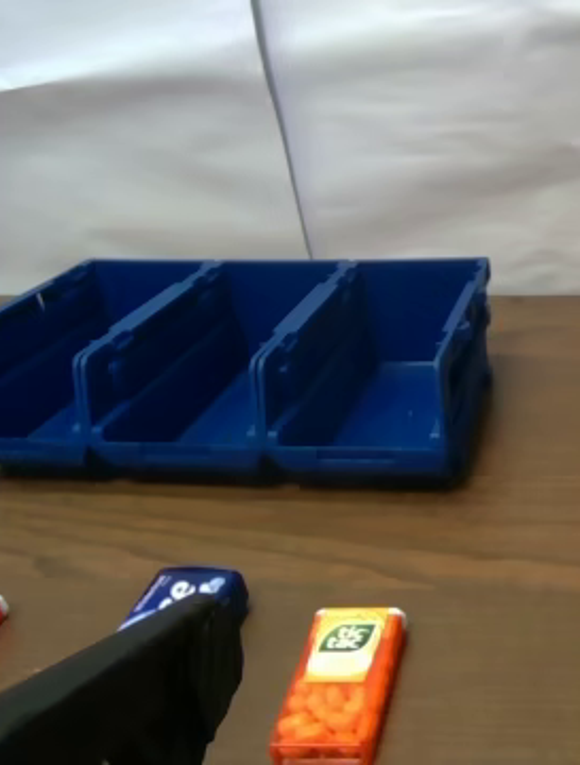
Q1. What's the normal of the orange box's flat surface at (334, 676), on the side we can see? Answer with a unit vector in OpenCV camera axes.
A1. x=-0.21, y=-0.86, z=-0.46

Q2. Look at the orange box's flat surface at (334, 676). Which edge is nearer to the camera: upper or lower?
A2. Lower.

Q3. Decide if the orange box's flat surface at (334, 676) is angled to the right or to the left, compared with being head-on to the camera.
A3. Left.

